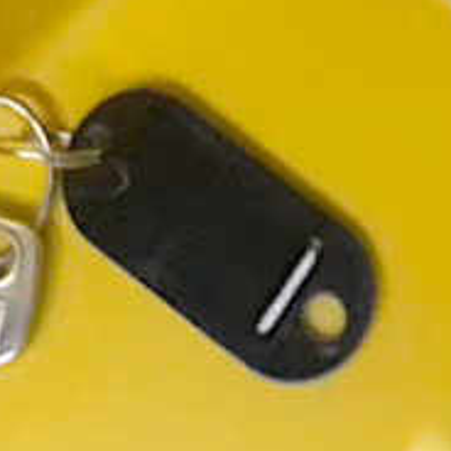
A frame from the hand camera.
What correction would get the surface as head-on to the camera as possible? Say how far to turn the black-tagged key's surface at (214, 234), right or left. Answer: Turn it 10 degrees right.
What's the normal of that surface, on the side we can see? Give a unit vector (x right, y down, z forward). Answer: x=-0.17, y=-0.11, z=-0.98
